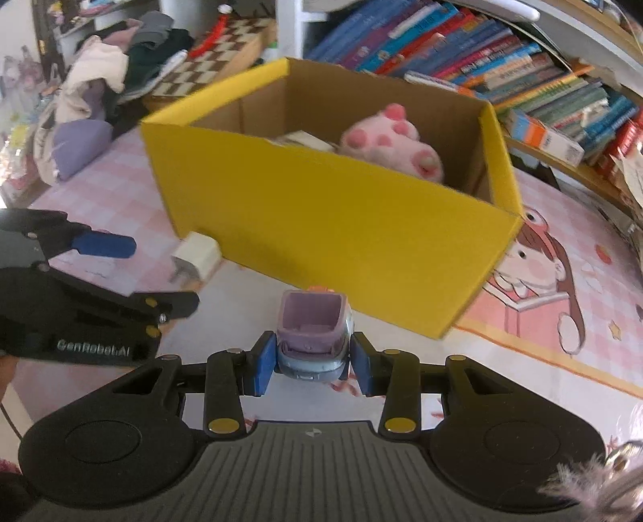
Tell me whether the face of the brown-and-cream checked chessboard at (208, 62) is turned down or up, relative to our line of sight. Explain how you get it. Normal (right, down, forward): (-0.14, -0.30, -0.94)
Result: up
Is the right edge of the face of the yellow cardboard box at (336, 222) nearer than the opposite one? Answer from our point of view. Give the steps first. Normal (right, down, forward): (-0.39, 0.69, -0.61)
Result: yes
